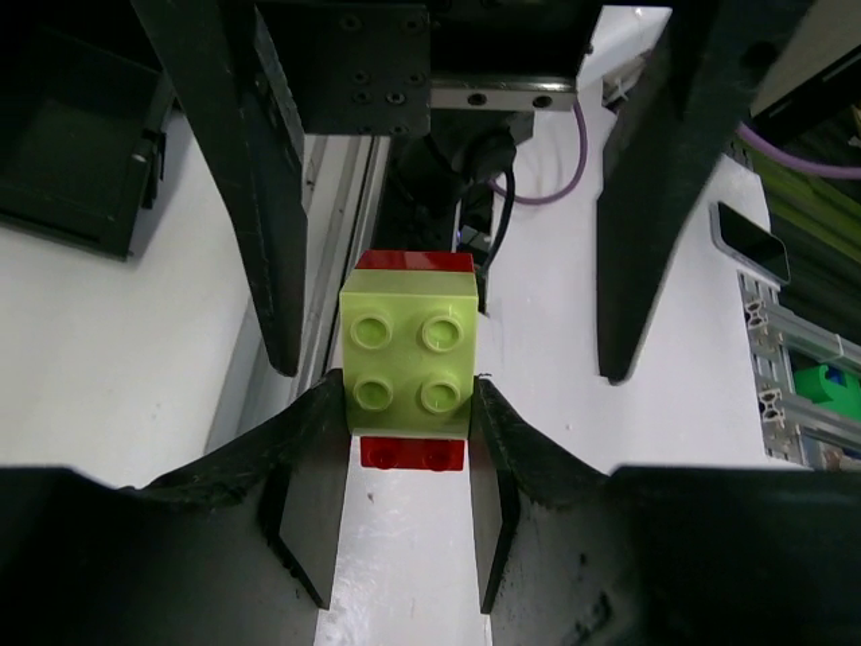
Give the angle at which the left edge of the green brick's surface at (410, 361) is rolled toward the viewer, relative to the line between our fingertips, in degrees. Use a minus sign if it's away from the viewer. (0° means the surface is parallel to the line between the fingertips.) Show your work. Normal (right, down, forward): (-0.03, 0.38, -0.92)
Line between the fingertips: (1.00, 0.01, -0.01)
Result: -1
